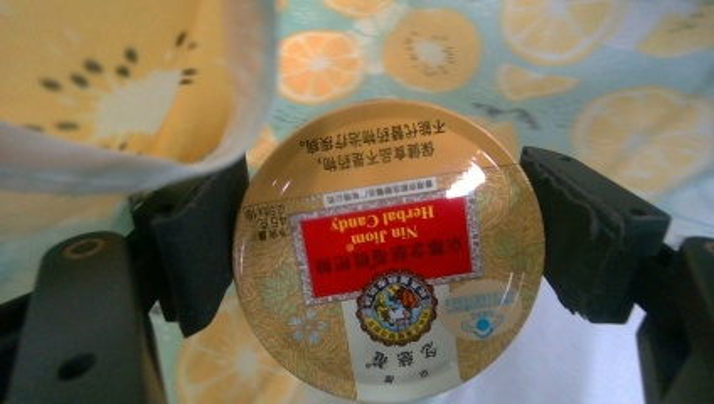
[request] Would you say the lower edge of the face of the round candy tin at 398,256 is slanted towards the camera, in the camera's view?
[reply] no
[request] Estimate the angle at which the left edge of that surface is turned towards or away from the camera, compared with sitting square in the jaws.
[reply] 0 deg
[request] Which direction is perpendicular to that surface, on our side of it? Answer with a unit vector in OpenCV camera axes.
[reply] (0.01, 0.10, -0.99)
